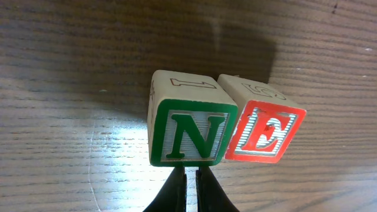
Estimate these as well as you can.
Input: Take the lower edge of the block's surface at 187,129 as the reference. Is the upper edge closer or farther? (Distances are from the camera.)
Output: closer
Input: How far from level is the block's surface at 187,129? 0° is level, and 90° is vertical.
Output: 3°
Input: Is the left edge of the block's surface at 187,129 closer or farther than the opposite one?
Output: closer
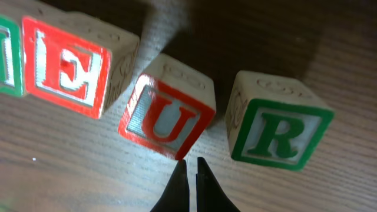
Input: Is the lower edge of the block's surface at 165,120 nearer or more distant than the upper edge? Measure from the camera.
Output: more distant
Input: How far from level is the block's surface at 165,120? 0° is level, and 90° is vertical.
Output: 2°
